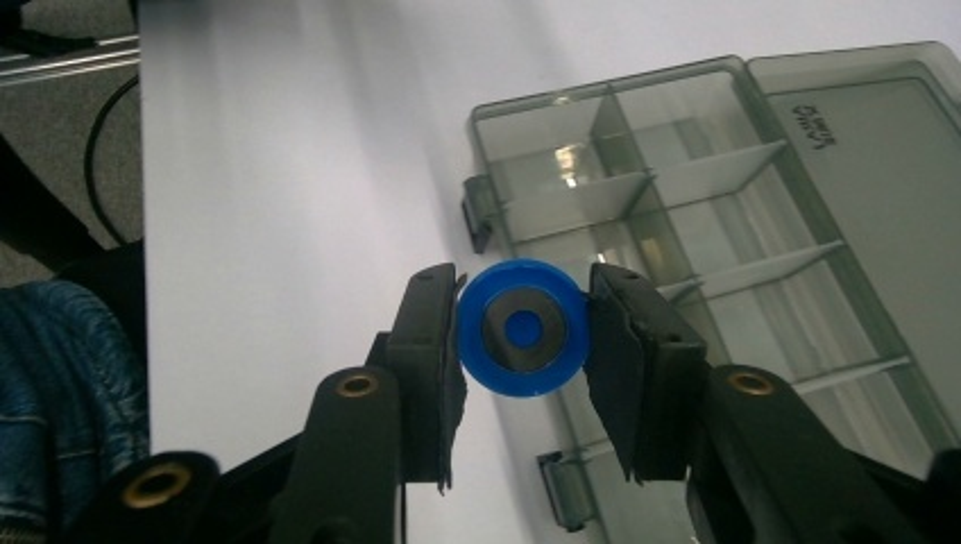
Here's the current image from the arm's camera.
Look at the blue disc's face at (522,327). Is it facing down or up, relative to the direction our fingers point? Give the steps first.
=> Normal (right, down, forward): [-0.01, 0.06, -1.00]
Fingers: [-0.01, -0.29, 0.96]
Result: up
